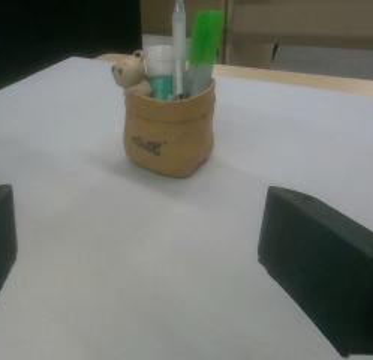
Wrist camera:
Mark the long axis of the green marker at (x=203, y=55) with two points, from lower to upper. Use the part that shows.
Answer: (x=195, y=96) and (x=210, y=10)
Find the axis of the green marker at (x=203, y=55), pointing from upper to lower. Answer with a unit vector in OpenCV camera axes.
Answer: x=-0.17, y=0.94, z=0.30
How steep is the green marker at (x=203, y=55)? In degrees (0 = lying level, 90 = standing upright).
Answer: 68 degrees.
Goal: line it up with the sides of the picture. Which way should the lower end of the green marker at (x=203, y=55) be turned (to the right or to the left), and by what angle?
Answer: Turn it 10 degrees to the right.
